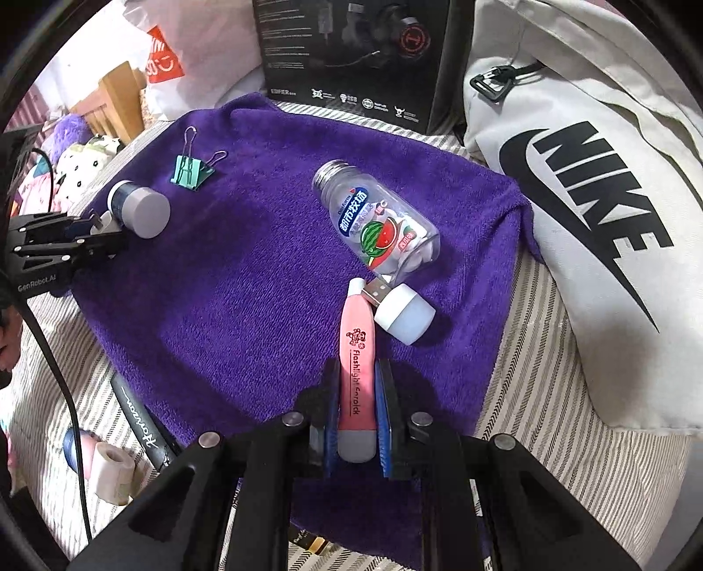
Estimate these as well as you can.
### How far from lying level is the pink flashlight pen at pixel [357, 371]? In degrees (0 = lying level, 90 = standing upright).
6 degrees

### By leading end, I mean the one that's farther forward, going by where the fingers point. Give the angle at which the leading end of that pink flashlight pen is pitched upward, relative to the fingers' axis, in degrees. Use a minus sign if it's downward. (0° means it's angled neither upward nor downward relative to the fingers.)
45

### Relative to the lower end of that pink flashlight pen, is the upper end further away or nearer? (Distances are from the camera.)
Further away

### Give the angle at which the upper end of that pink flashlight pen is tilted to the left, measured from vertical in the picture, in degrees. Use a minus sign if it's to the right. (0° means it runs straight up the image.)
0

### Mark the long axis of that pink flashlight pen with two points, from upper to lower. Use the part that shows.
[357, 278] and [356, 463]

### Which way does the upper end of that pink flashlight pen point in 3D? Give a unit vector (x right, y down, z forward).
(0.01, -0.84, 0.54)

